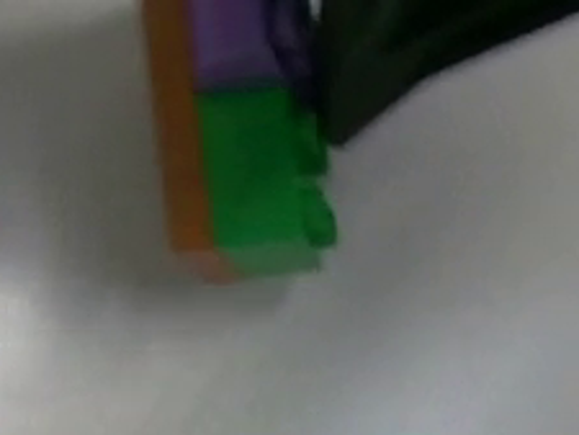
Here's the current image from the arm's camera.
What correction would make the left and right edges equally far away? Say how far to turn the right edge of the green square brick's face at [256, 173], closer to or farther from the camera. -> Turn it farther from the camera by 21 deg.
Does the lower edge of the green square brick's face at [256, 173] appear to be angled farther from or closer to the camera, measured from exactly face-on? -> Closer to the camera.
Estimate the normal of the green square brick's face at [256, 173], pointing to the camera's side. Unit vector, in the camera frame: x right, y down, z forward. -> x=-0.33, y=-0.13, z=-0.94
